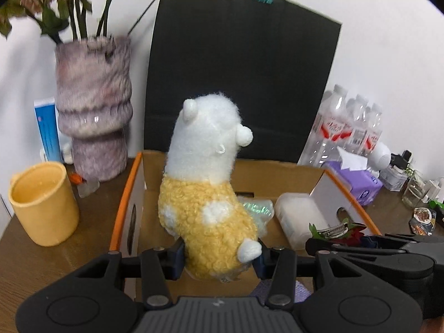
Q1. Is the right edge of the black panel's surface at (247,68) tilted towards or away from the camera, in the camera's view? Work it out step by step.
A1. Normal (right, down, forward): [0.11, 0.51, -0.85]
Result: Away.

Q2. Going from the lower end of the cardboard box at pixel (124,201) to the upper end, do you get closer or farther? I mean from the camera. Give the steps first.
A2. Ends: upper (140,152); lower (113,252)
Axis, lower to upper (right, down, forward): [-0.15, -0.56, 0.82]
Result: Farther.

